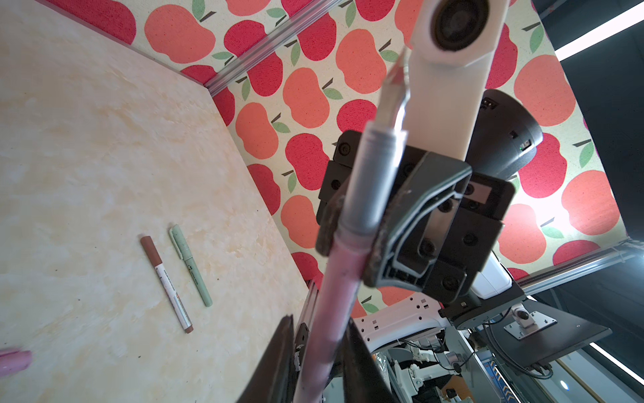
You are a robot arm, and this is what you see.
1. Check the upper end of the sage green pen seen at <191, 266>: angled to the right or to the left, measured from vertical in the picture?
left
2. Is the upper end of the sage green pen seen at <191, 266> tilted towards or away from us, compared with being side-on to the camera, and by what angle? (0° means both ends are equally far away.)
2° towards
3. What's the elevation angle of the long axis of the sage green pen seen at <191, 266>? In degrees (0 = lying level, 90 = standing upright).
1°
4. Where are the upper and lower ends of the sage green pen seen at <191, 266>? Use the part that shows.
<172, 226> and <210, 305>
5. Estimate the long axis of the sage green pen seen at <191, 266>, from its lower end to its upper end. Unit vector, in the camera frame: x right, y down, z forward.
(-0.44, -0.90, -0.05)
